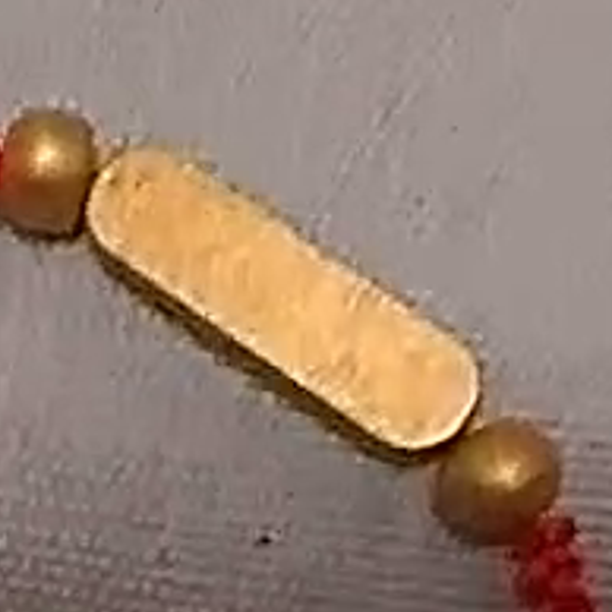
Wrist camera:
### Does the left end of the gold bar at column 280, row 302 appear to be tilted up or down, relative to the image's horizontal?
Up.

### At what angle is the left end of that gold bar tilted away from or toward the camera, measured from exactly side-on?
Away by 8°.

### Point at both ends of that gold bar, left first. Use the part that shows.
column 99, row 170 and column 463, row 432

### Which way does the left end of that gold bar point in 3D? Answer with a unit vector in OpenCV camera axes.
x=-0.80, y=-0.58, z=0.12

